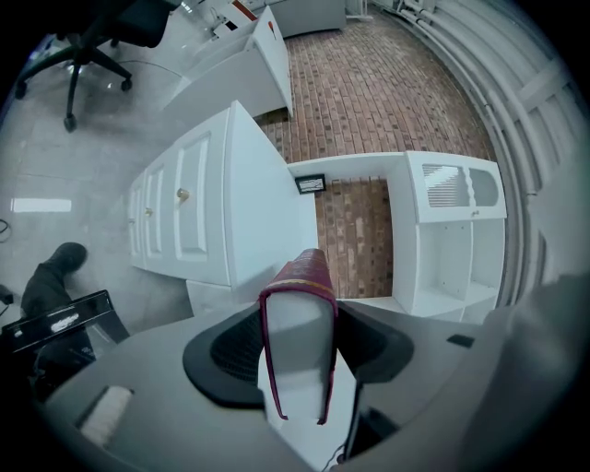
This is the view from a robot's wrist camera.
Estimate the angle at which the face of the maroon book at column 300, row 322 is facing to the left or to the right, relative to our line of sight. 3° left
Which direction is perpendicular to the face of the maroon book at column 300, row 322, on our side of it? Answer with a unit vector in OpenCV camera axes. x=-0.08, y=-0.06, z=-0.99
